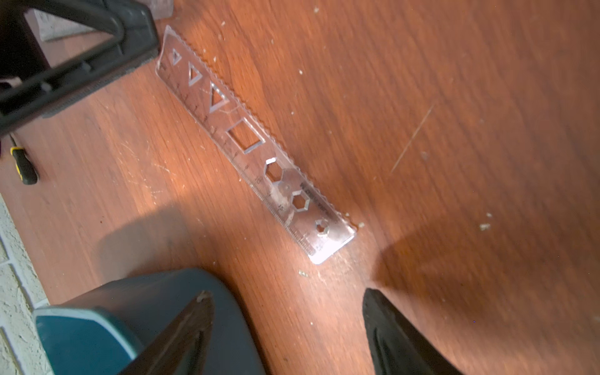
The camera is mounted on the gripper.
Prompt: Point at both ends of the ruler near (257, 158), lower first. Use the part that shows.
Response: (338, 253) and (154, 37)

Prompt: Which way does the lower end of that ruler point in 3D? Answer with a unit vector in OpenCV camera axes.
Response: x=0.68, y=0.72, z=-0.13

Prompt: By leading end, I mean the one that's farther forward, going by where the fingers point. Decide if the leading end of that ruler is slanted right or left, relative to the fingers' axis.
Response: Left

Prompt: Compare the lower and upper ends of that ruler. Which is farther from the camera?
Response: The upper end

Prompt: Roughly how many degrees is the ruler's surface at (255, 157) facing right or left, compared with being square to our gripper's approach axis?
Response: Left by 27 deg

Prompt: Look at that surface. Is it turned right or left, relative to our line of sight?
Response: Left

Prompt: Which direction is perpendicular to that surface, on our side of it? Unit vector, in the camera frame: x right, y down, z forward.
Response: x=-0.41, y=0.22, z=-0.88

